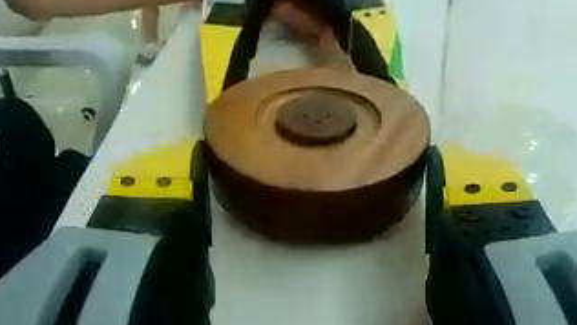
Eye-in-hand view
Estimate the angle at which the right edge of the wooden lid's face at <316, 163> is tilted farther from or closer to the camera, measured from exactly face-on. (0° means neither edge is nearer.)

closer by 2 degrees

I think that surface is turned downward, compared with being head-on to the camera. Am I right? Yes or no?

no

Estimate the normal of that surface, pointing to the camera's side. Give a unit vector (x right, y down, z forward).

(-0.06, -0.73, -0.69)

